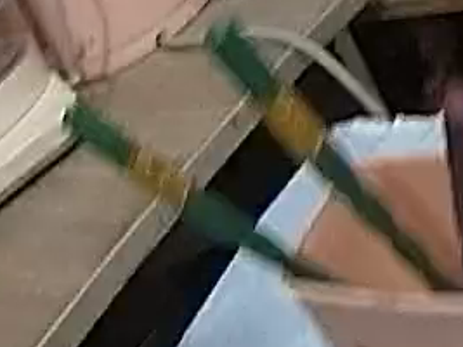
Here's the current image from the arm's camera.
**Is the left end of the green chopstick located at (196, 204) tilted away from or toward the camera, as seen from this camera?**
toward

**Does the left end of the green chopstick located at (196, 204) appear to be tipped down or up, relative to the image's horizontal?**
up

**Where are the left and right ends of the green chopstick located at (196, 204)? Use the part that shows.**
(67, 111) and (330, 291)

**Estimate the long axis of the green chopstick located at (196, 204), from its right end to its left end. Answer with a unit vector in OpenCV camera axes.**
x=-0.81, y=-0.52, z=-0.26

